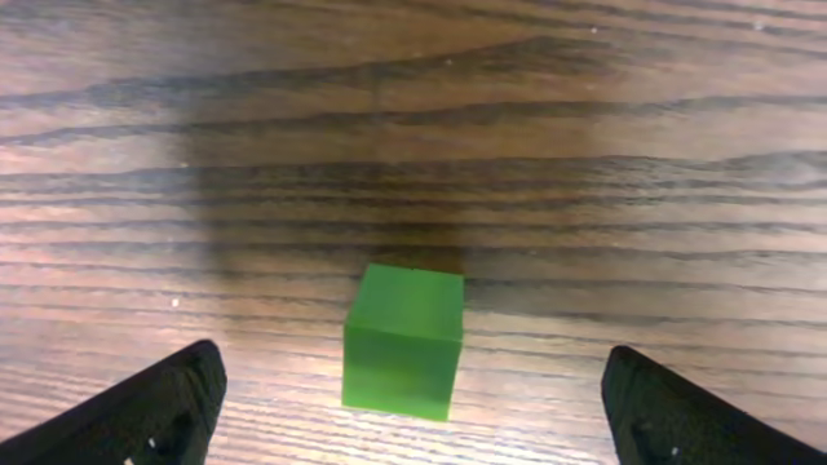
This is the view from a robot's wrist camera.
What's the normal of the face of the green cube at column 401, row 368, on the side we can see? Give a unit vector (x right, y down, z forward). [-0.10, 0.35, -0.93]
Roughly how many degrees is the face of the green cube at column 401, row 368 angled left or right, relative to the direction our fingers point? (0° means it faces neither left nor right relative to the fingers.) Left by 5°.
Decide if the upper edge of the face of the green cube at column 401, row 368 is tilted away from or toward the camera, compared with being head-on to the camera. Toward.
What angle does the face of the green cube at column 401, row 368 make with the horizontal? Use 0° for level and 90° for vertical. 6°.
